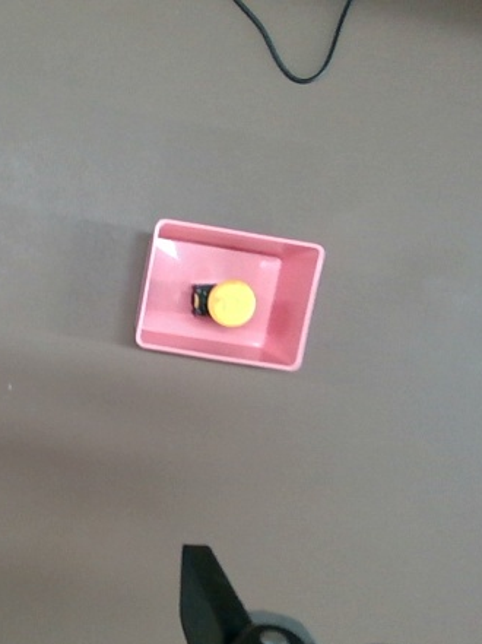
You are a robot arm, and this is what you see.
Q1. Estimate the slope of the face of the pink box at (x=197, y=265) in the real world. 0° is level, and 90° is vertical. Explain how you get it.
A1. Normal (right, down, forward): [0.30, 0.09, -0.95]
Up: [0.30, 0.09, -0.95]
Result: 0 degrees.

